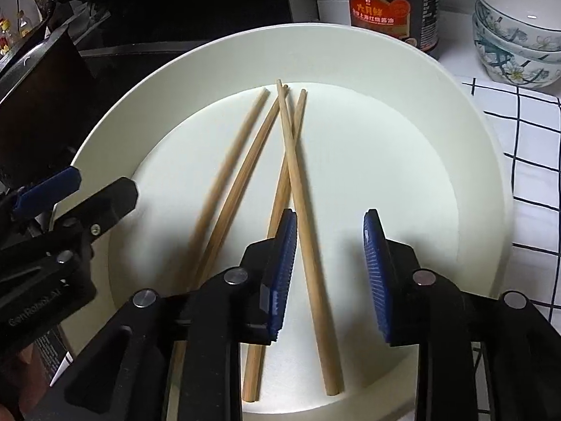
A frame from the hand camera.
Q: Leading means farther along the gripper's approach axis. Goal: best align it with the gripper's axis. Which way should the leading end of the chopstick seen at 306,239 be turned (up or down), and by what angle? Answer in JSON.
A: {"turn": "down", "degrees": 36}
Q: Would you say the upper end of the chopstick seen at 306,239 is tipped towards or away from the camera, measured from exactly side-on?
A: away
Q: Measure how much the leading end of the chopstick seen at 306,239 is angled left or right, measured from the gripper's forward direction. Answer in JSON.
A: {"direction": "left", "degrees": 15}
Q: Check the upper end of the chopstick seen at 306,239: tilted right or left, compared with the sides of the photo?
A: left
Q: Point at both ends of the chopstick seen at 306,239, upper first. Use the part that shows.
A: 280,79 and 340,394
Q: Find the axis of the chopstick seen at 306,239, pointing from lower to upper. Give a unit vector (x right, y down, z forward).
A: x=-0.11, y=-0.87, z=0.48
